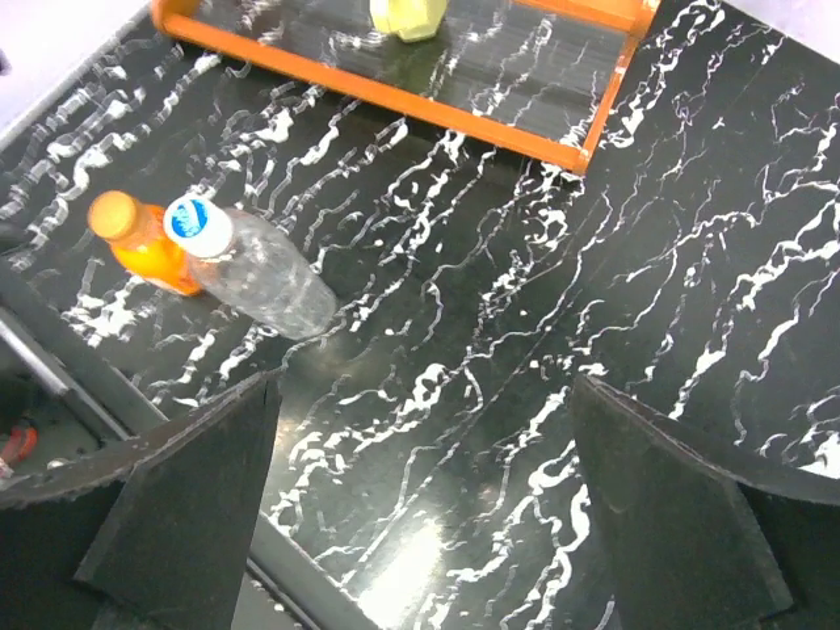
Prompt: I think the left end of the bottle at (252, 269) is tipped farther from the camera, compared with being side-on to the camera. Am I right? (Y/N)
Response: N

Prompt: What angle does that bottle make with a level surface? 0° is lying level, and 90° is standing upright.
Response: 79 degrees

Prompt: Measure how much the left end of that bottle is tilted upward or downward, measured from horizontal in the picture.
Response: Upward by 39 degrees

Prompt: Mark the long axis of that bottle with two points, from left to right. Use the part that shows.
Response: (171, 203) and (326, 328)

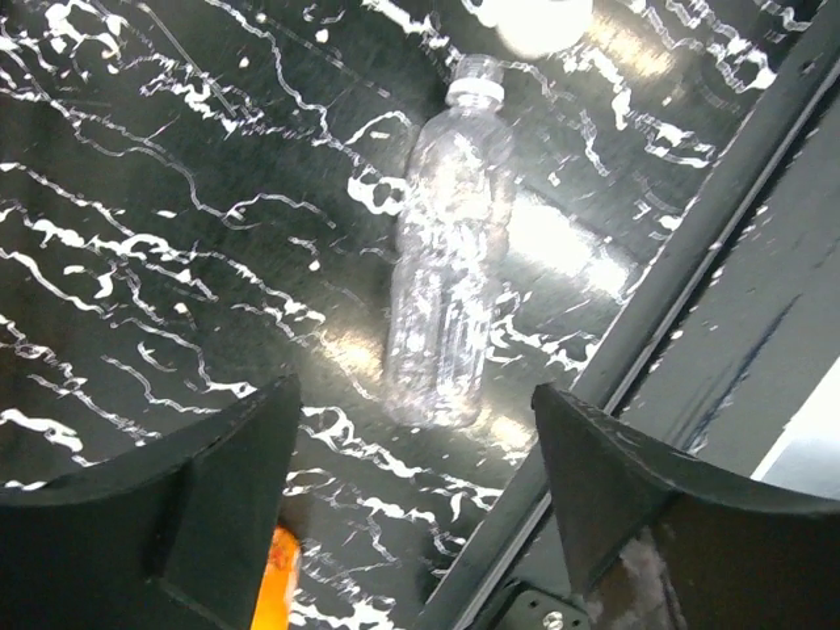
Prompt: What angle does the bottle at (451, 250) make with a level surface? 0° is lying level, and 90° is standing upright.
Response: 12 degrees

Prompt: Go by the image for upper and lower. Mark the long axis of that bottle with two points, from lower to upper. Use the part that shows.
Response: (428, 428) and (477, 54)

